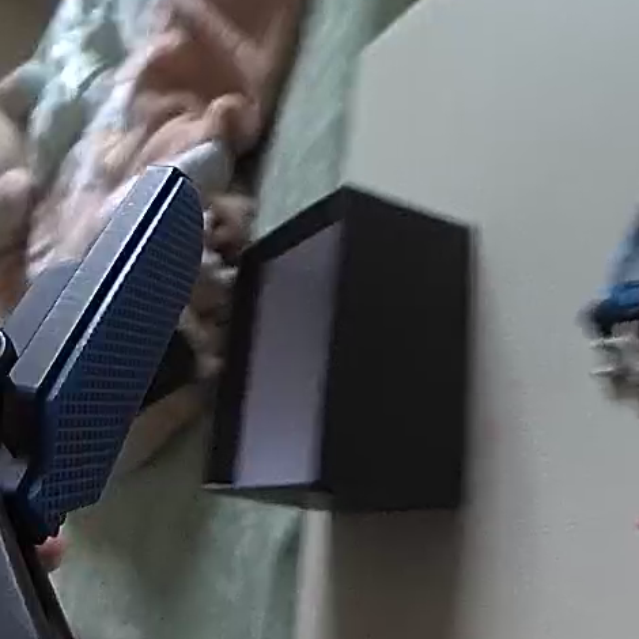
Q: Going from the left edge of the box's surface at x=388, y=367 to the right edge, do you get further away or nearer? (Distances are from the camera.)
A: Further away
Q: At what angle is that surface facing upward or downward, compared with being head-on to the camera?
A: Up by 11°
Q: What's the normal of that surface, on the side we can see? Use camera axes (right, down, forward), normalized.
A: [0.47, -0.20, -0.86]
